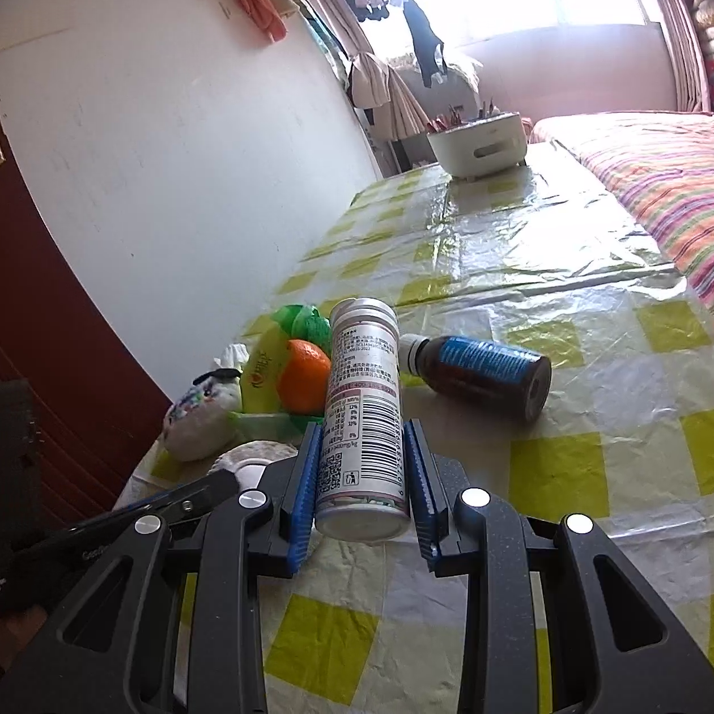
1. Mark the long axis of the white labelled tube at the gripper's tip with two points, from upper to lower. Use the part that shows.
(366, 297) and (359, 542)
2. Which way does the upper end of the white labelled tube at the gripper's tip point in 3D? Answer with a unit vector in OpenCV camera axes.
(0.04, -0.68, 0.74)
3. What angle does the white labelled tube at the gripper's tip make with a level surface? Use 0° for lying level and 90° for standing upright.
4°
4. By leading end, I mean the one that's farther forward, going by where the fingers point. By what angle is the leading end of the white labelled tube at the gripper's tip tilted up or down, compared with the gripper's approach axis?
up by 26°
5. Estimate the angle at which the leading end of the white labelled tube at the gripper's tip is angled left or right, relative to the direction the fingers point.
right by 2°
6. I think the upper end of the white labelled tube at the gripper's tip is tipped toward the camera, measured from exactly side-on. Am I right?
no
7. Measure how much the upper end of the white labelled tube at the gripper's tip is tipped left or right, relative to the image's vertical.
right by 2°
